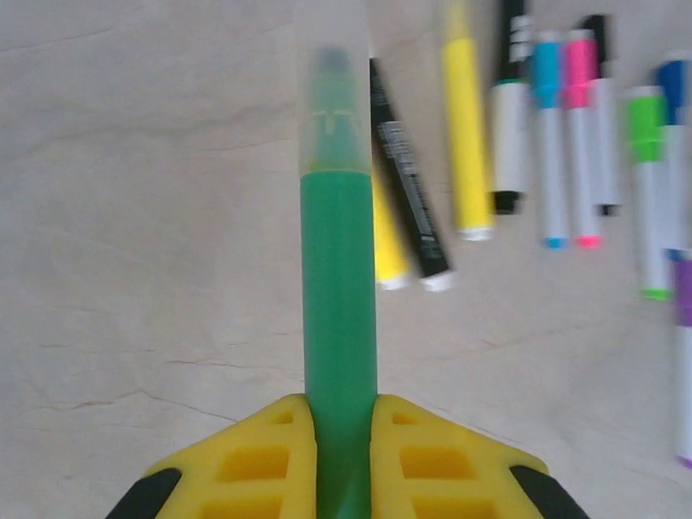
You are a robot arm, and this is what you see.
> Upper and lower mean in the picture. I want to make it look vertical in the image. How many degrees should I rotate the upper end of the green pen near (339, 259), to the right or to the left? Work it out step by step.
Ends: upper (333, 0); lower (345, 518)
Result: turn it right by 1 degree
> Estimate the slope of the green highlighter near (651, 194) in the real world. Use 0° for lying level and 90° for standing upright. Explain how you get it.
Ends: upper (645, 85); lower (657, 300)
Axis, lower to upper (right, down, forward): [-0.04, -1.00, 0.02]
Up: [0.16, -0.08, -0.98]
Result: 3 degrees
